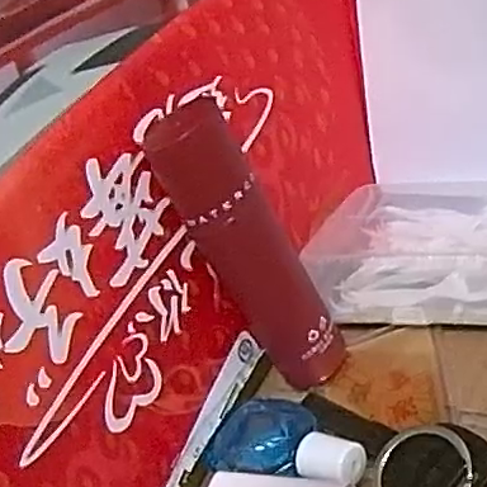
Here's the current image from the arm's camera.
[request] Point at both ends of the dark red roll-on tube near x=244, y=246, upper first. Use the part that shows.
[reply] x=169, y=111 and x=326, y=380
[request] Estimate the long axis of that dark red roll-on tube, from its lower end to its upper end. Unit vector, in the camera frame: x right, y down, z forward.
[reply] x=-0.50, y=-0.76, z=-0.42
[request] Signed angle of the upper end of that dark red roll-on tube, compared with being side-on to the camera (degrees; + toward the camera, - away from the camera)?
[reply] 26
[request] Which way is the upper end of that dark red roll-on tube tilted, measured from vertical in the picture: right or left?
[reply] Left
